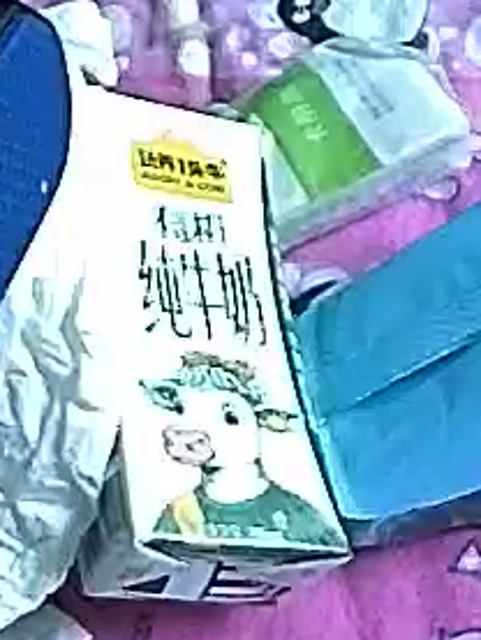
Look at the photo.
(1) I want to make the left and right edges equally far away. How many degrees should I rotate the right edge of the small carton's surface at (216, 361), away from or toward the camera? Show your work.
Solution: Normal (right, down, forward): [0.48, -0.45, -0.76]
Result: Turn it toward the camera by 31 degrees
